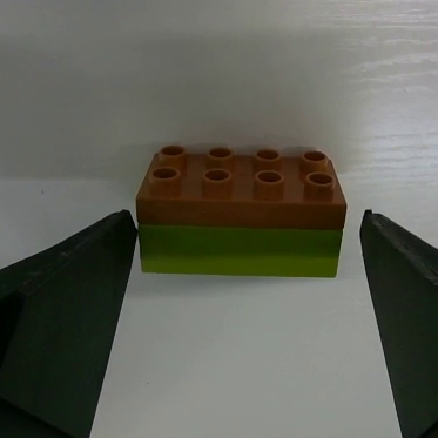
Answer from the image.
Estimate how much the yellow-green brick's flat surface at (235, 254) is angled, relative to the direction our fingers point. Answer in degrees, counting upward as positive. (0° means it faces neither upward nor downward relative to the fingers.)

24

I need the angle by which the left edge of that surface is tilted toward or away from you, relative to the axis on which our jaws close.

0°

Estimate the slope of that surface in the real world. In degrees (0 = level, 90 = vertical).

1°

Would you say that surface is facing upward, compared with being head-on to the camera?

no

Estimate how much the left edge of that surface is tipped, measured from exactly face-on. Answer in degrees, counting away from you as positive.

3

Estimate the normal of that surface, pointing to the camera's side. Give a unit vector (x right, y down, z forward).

(-0.08, 0.54, -0.84)

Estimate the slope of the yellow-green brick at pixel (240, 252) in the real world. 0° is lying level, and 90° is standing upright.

1°

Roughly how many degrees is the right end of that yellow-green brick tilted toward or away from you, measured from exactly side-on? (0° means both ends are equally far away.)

toward me by 1°

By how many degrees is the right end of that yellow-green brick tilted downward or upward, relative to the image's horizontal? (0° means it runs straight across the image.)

downward by 2°

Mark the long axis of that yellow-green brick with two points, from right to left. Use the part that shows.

(342, 255) and (137, 249)

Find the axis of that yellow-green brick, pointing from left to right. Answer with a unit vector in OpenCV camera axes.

(1.00, 0.04, -0.07)

